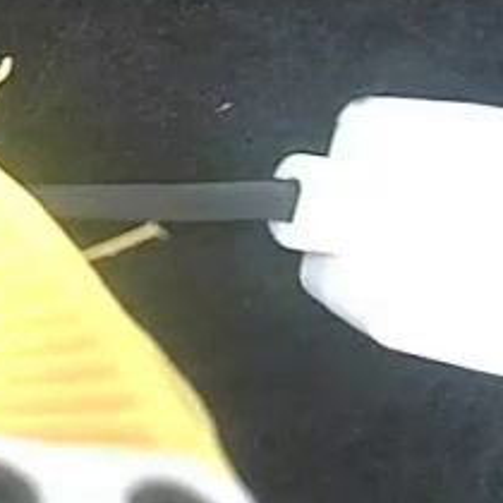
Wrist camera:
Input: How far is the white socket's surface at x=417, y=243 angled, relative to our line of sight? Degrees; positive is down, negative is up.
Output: 7
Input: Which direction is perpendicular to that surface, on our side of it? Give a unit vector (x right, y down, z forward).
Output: [-0.17, 0.13, -0.98]
